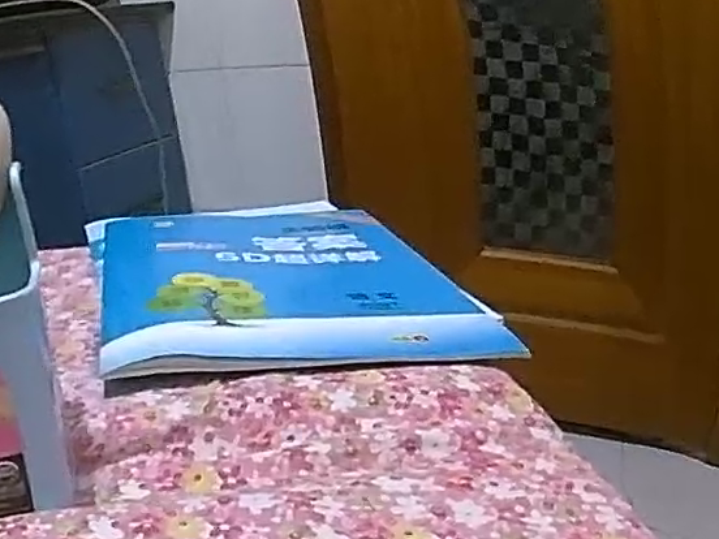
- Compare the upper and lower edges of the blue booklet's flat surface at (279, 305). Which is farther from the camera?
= Upper
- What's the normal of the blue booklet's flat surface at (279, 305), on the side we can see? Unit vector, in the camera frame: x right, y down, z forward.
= (0.05, -0.96, -0.27)
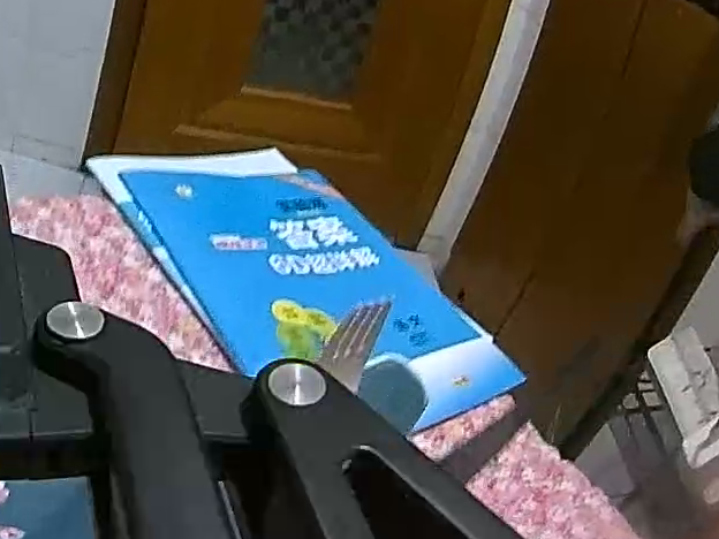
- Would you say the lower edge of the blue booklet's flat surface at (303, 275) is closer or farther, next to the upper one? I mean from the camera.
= Closer
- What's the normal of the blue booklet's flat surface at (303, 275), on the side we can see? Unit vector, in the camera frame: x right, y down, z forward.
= (0.40, -0.80, -0.46)
